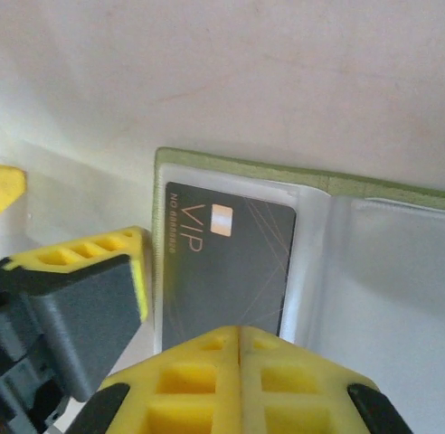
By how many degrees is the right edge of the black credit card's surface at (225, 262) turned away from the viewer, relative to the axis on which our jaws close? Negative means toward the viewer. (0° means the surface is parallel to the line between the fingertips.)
-29

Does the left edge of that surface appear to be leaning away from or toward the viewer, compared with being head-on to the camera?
Away.

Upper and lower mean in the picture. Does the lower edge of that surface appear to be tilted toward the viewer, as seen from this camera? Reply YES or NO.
NO

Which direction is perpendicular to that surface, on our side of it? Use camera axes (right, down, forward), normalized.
x=-0.52, y=0.21, z=-0.83

